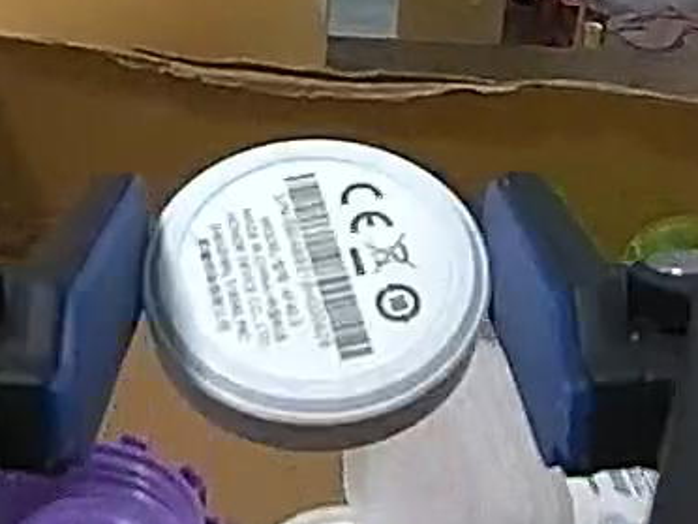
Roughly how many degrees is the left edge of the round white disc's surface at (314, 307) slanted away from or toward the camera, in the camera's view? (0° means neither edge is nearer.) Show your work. Normal (right, down, forward): x=0.03, y=-0.63, z=-0.78
Result: Toward the camera by 1 degree.
